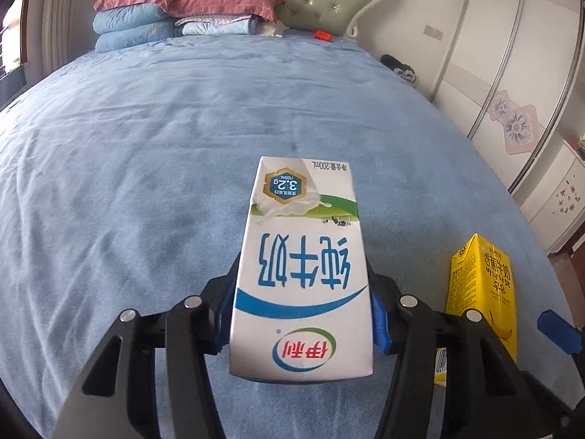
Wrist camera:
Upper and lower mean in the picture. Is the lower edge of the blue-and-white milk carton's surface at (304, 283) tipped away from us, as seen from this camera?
No.
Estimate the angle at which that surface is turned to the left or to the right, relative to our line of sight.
7° to the right.
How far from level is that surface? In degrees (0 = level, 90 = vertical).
5°.
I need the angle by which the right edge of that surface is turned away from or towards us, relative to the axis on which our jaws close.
5° away from us.
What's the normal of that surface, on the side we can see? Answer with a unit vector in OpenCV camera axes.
(0.08, -0.60, -0.80)
